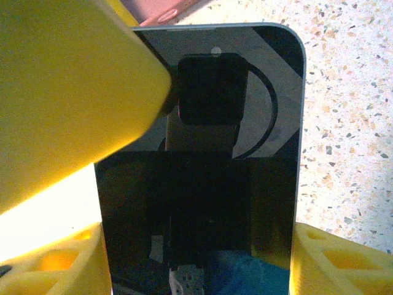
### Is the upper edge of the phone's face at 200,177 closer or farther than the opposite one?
Closer

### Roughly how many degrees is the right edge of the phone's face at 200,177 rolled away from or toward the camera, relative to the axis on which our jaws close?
0 degrees

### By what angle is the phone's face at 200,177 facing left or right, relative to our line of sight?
0 degrees

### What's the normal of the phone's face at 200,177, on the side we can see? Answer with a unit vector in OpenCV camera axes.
(-0.01, 0.21, -0.98)

